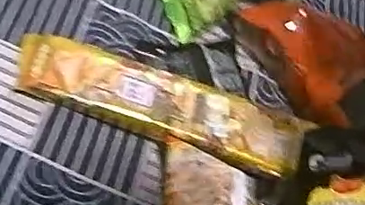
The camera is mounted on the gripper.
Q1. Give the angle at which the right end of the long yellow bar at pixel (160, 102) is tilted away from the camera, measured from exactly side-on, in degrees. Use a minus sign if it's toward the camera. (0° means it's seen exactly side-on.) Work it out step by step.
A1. Ends: right (301, 154); left (15, 54)
Axis, left to right (right, down, forward): x=0.94, y=0.32, z=0.10
Result: 4

